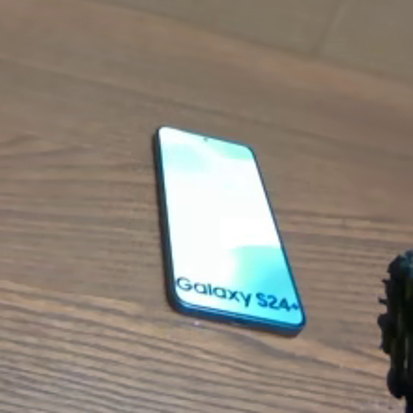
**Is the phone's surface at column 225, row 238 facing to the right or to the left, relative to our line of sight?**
Right

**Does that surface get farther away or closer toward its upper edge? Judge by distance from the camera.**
Farther away

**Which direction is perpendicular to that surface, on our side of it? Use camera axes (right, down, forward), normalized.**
x=0.36, y=-0.71, z=-0.60

